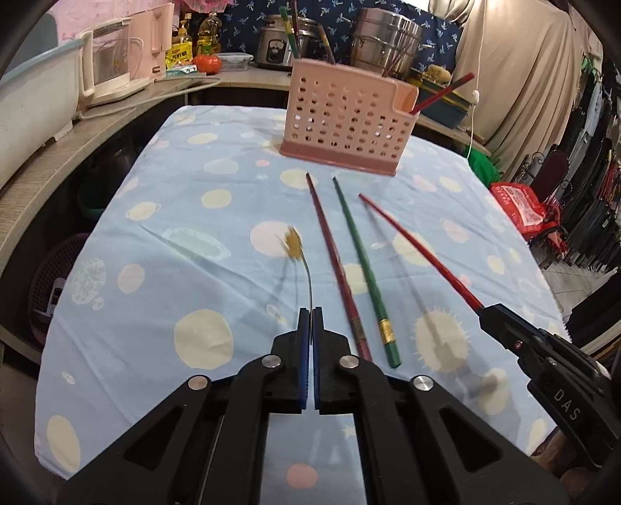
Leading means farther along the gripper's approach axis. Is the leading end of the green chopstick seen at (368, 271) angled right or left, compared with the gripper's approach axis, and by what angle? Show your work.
Ends: upper (333, 177); lower (396, 367)
Axis, lower to upper (right, down, forward): [-0.14, -0.77, 0.63]
Fingers: [-0.01, -0.27, 0.96]
Result: 10 degrees left
